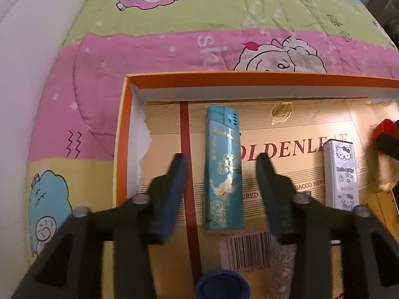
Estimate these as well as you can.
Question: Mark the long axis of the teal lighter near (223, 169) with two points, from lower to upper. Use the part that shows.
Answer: (222, 232) and (223, 105)

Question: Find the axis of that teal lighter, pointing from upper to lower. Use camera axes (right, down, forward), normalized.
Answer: (-0.06, 0.93, -0.37)

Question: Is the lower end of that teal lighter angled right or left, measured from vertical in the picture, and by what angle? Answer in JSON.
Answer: {"direction": "none", "degrees": 0}

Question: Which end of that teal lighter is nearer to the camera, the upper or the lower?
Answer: the lower end

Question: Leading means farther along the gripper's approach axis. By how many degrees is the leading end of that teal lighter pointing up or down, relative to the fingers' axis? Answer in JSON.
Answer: {"direction": "up", "degrees": 41}

